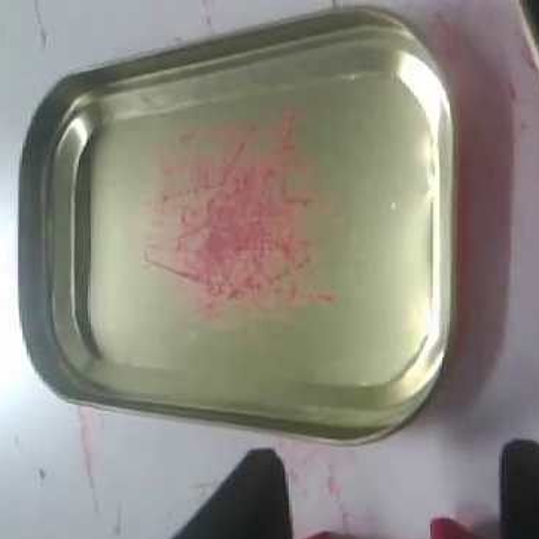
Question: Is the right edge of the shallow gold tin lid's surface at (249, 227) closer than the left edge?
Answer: Yes

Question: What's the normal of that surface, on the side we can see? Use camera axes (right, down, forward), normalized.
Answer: (-0.66, -0.07, -0.75)

